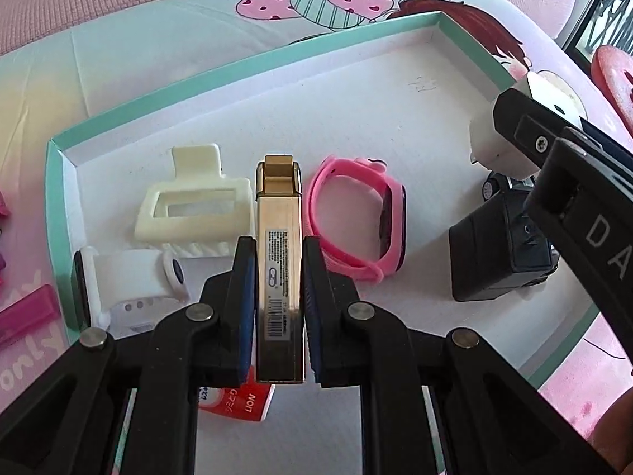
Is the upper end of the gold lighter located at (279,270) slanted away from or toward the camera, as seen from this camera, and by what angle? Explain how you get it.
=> Ends: upper (277,155); lower (281,383)
Axis, lower to upper (right, down, forward): x=-0.06, y=-0.96, z=0.29
Result: 13° away from the camera.
